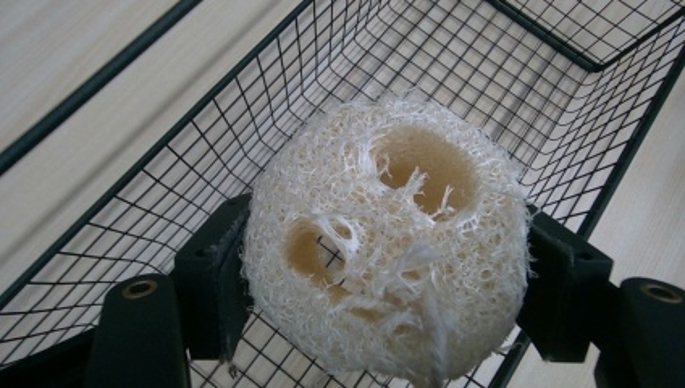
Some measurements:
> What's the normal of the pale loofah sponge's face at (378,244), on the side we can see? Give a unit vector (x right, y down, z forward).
x=-0.07, y=-0.33, z=-0.94
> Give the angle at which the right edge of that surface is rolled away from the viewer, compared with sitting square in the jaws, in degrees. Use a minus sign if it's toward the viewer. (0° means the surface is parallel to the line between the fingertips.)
-4
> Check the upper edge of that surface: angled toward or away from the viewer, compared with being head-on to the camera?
away
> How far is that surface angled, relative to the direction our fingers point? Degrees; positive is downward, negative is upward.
-37
